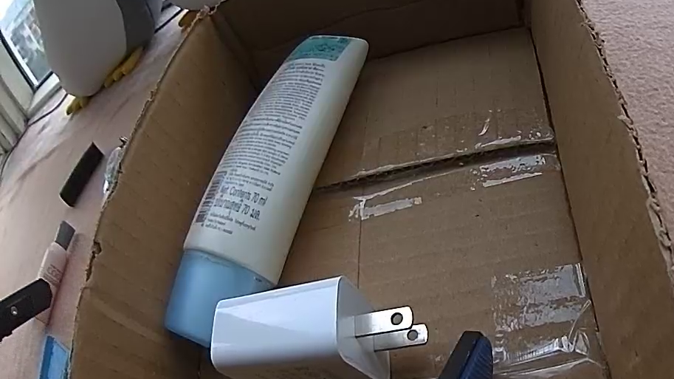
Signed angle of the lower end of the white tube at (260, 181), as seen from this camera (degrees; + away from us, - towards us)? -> -26
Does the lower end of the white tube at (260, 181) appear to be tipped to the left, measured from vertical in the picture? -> yes
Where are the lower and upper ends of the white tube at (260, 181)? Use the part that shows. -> (201, 346) and (348, 30)
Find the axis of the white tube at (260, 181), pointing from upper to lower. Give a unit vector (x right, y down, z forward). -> x=-0.35, y=0.83, z=-0.43
